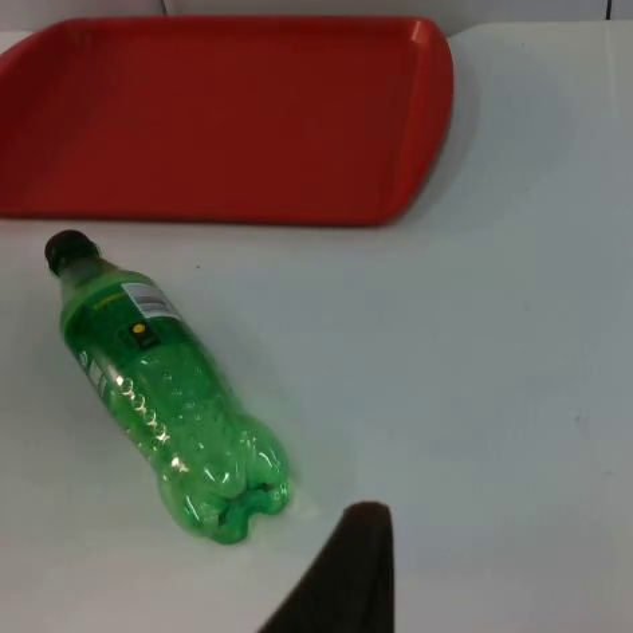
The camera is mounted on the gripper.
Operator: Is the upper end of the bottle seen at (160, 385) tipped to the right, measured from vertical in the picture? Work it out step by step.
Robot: Ends: upper (59, 233); lower (254, 530)
Result: Nope.
